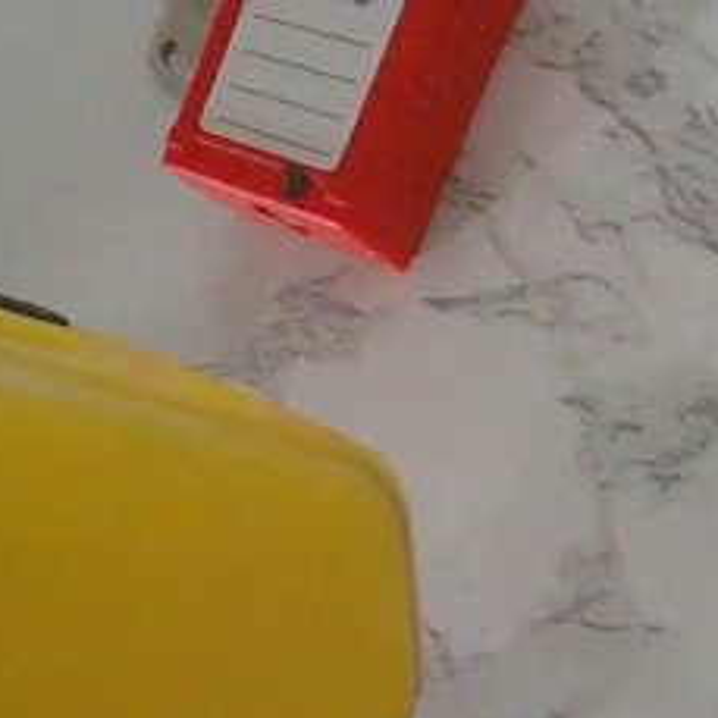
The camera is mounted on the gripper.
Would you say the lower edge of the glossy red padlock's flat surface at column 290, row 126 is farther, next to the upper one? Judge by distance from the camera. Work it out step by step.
Normal (right, down, forward): [-0.49, -0.27, -0.83]
Result: no
